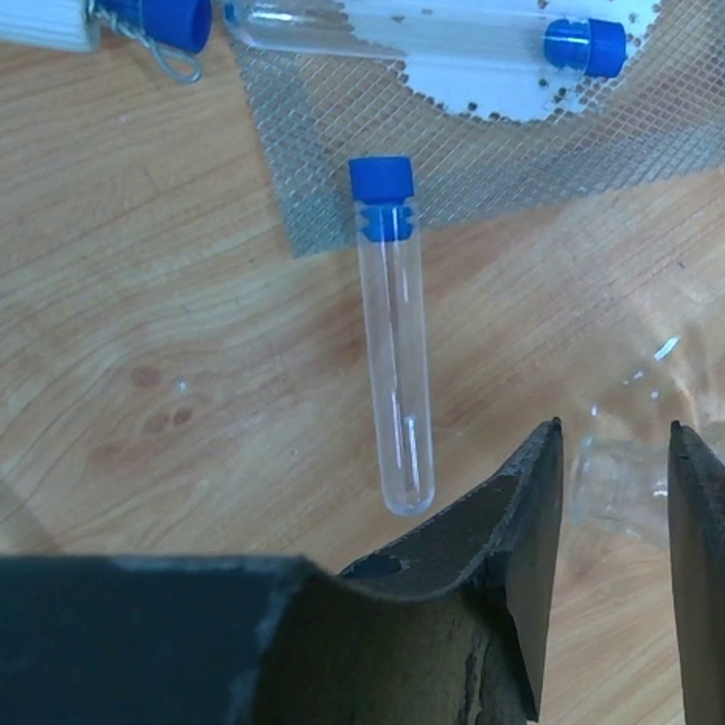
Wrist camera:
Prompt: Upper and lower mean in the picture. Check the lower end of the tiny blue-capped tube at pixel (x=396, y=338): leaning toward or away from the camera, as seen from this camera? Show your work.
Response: Ends: lower (x=410, y=515); upper (x=383, y=157)
Axis, upper to lower (right, down, forward): (0.08, 0.93, 0.36)
Result: away from the camera

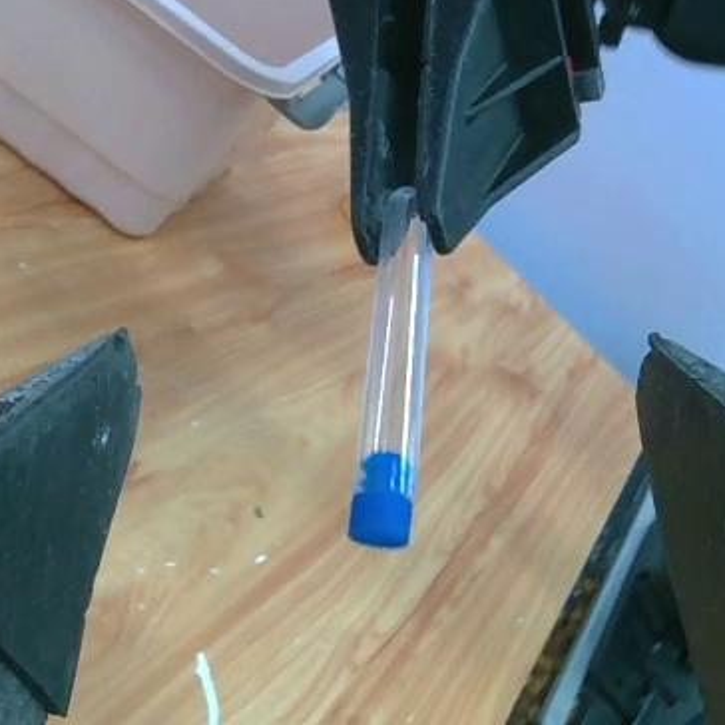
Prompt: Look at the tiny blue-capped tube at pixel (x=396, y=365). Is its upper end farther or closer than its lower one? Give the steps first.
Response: Ends: upper (x=412, y=190); lower (x=379, y=548)
Axis, lower to upper (right, down, forward): (0.10, -0.87, 0.47)
Result: farther

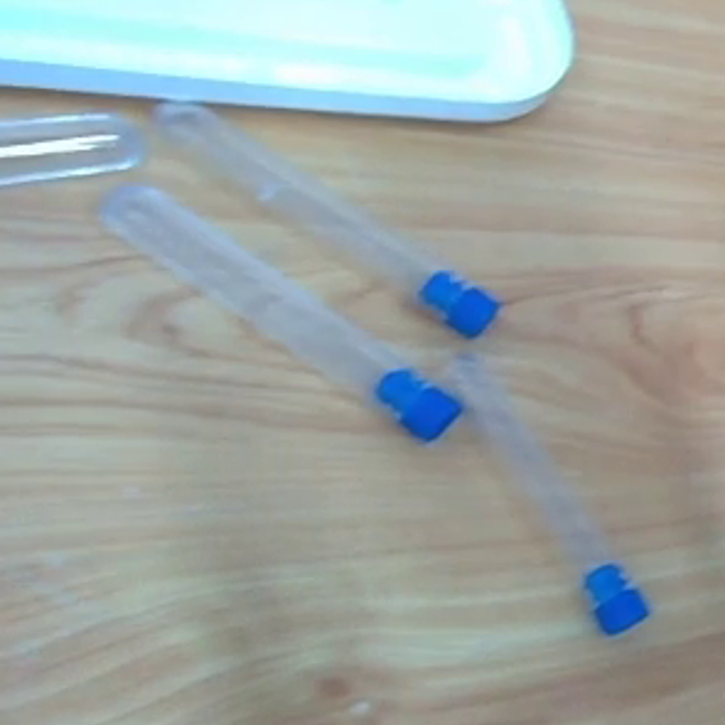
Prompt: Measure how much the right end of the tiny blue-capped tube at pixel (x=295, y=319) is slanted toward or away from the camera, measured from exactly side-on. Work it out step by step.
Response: Ends: right (x=449, y=424); left (x=110, y=194)
Axis, left to right (right, down, forward): (0.77, 0.60, -0.22)
Result: toward the camera by 16 degrees

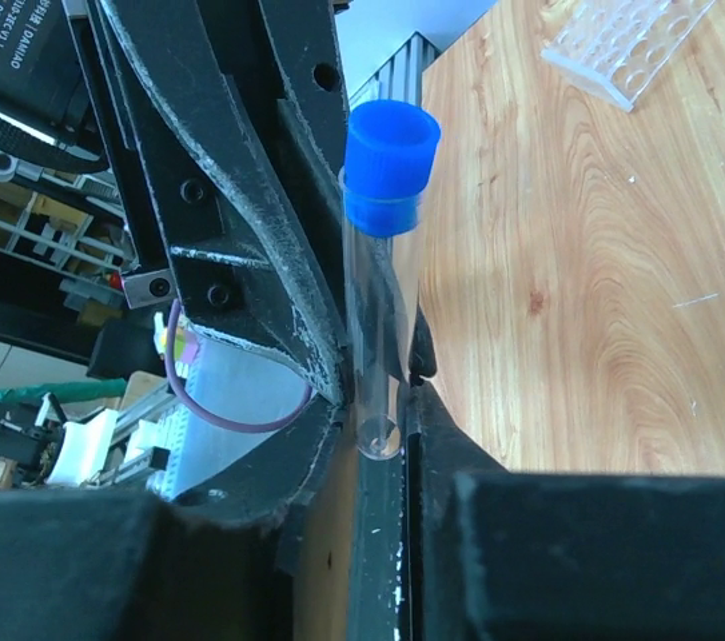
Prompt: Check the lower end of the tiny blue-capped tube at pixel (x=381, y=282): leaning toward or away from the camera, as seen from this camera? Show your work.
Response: Ends: lower (x=375, y=458); upper (x=386, y=100)
Axis, upper to lower (right, down, forward): (0.00, 0.67, 0.75)
Result: away from the camera

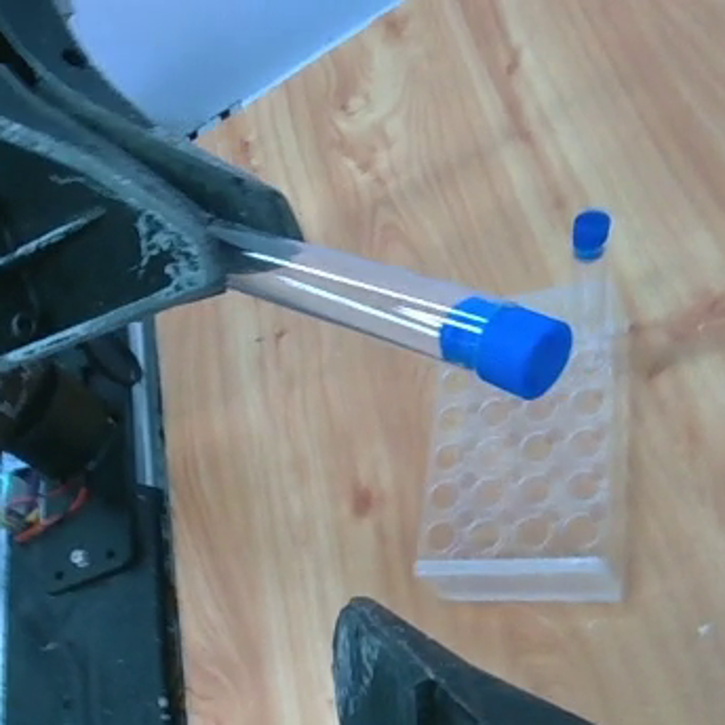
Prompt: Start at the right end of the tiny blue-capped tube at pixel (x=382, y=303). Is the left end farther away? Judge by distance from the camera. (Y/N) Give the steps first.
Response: Ends: left (x=207, y=246); right (x=567, y=363)
Axis, right to left (right, down, forward): (-0.75, -0.30, 0.59)
Result: Y

